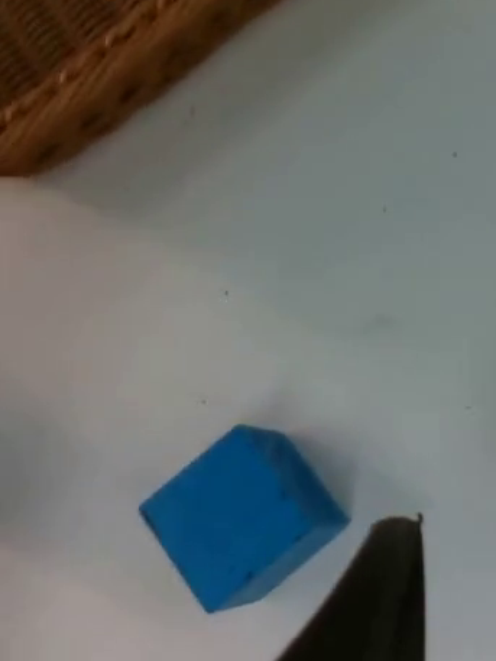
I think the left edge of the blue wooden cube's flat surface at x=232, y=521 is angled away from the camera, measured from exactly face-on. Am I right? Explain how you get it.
Normal (right, down, forward): [-0.36, -0.21, -0.91]
Result: yes
